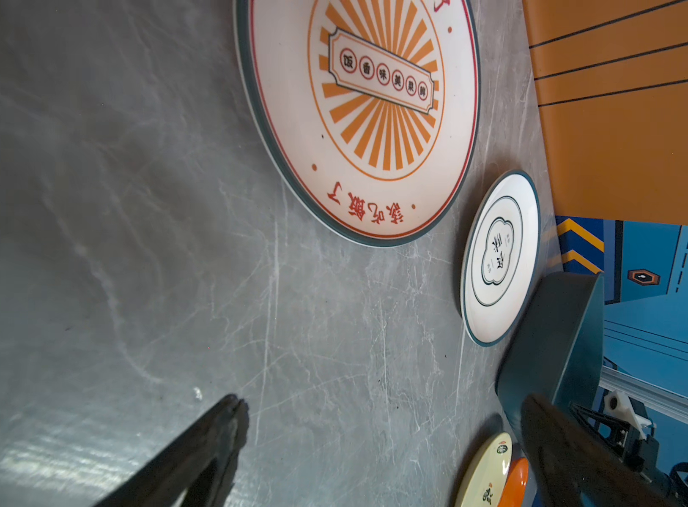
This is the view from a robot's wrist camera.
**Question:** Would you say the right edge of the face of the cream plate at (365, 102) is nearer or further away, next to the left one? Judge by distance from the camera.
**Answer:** further away

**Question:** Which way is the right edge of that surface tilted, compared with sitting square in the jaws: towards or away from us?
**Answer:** away

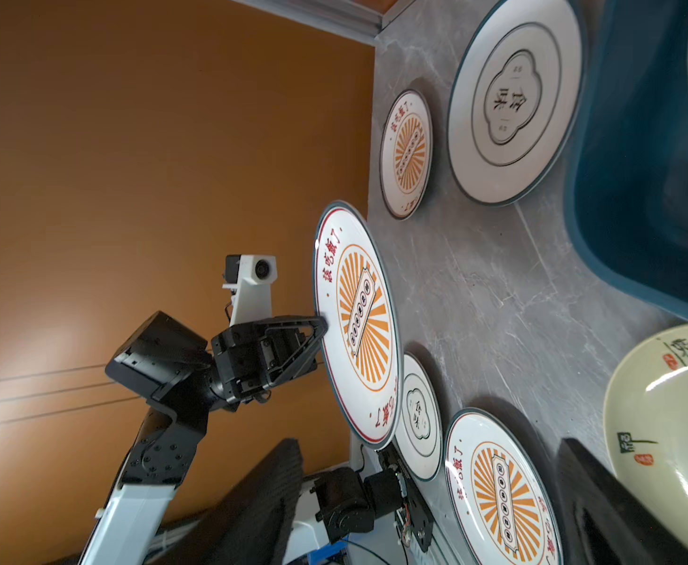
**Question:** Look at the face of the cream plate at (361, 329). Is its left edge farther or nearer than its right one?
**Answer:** farther

